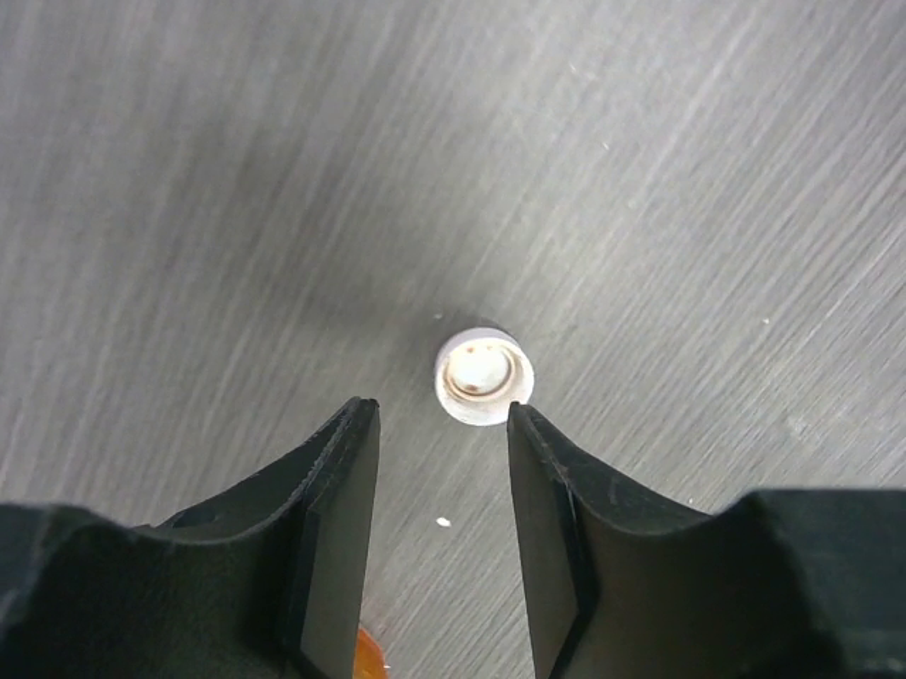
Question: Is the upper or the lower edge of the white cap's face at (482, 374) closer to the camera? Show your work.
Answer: Normal (right, down, forward): (0.02, 0.41, -0.91)
Result: upper

